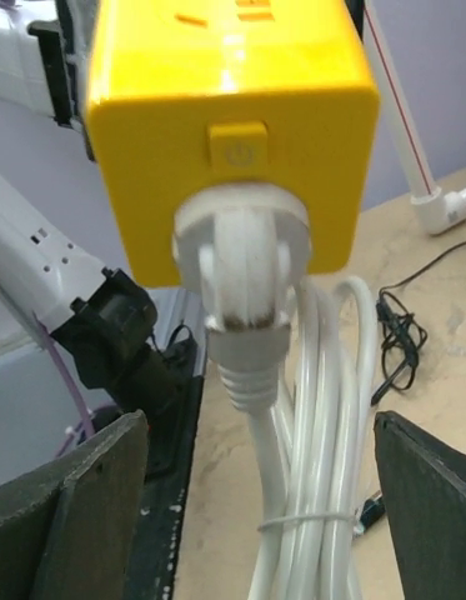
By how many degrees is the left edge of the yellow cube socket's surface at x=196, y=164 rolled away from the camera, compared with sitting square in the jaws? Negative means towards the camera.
-7

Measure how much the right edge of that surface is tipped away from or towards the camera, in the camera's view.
3° away

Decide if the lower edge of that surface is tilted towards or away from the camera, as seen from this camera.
Away

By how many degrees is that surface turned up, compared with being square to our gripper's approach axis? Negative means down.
-8

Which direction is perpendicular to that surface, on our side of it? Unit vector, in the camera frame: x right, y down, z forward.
x=0.09, y=0.80, z=-0.59

